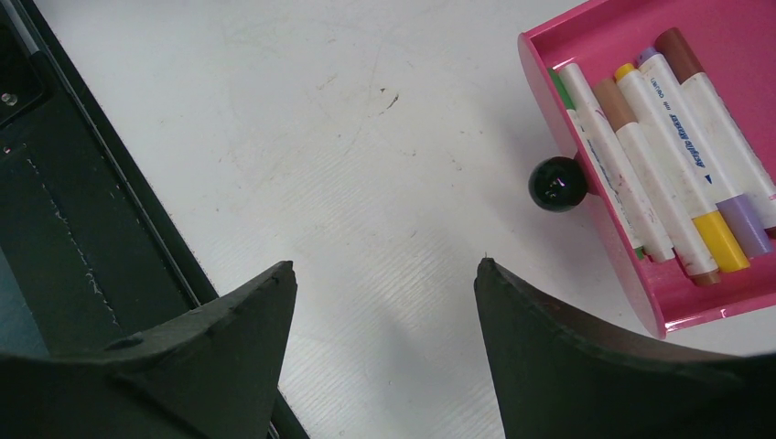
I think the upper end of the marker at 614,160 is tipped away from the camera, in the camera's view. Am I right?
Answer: Yes
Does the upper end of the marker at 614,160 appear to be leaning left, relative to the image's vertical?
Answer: Yes
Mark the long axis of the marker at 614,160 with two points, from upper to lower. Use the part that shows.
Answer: 566,65 and 665,260
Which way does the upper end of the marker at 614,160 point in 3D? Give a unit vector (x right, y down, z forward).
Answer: x=-0.30, y=-0.92, z=0.27
